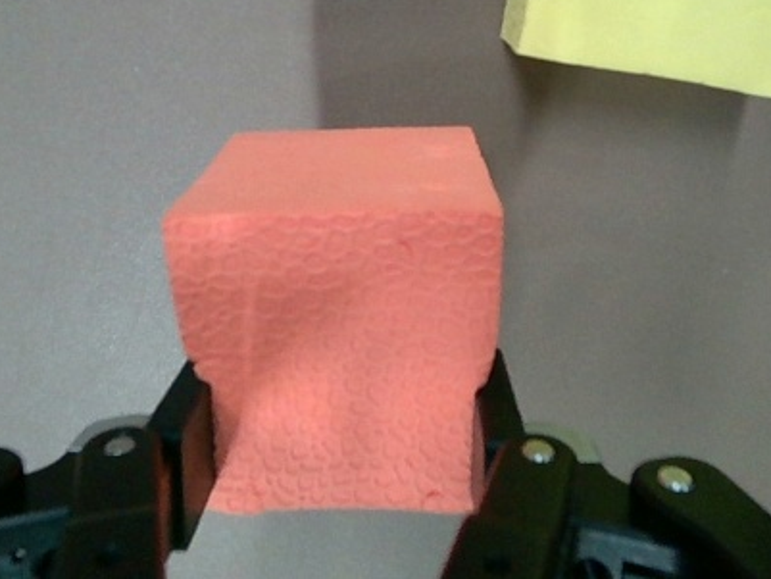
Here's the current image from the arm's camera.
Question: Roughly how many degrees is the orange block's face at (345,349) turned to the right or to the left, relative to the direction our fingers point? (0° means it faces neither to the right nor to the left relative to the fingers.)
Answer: 0 degrees

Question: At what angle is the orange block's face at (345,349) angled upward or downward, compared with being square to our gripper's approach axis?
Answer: 7 degrees down

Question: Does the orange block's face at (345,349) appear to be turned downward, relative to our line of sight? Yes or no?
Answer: yes

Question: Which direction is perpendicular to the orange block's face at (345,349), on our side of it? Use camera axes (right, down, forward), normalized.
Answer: (-0.01, 0.42, -0.91)

